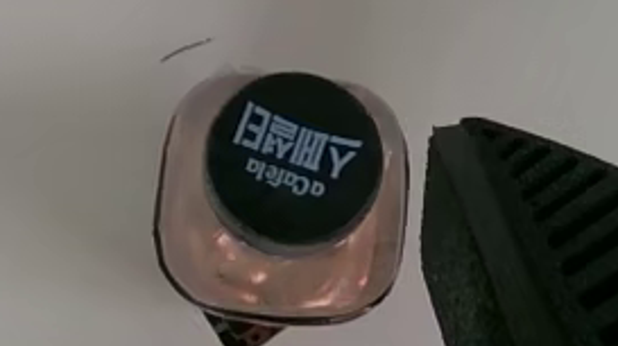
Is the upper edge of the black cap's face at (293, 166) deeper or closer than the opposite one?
Deeper
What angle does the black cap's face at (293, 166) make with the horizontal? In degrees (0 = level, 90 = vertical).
0 degrees
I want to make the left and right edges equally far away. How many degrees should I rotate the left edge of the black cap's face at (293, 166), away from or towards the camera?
Turn it away from the camera by 4 degrees
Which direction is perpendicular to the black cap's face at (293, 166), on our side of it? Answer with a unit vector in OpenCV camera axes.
(0.08, -0.16, -0.98)
